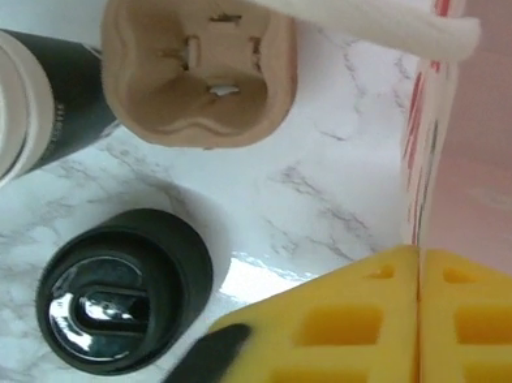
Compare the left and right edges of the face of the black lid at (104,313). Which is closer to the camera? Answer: The right edge.
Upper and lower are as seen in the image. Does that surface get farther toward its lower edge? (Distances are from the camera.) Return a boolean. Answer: True
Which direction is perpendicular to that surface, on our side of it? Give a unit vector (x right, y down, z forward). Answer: (-0.27, 0.20, -0.94)
